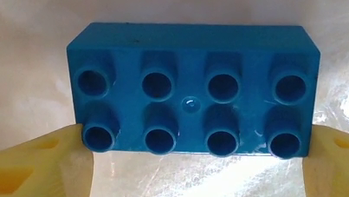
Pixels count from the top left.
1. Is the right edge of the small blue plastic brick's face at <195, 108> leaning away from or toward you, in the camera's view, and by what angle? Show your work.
Normal (right, down, forward): (-0.12, 0.45, -0.88)
Result: toward me by 4°
